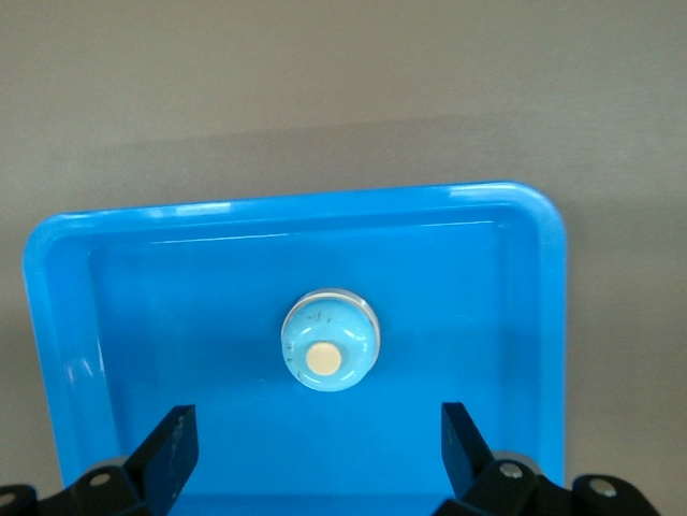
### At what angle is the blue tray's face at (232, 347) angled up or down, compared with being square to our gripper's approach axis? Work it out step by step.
Normal (right, down, forward): x=-0.09, y=0.16, z=-0.98
Fingers: x=0.00, y=-0.11, z=0.99
Result: Down by 3 degrees.

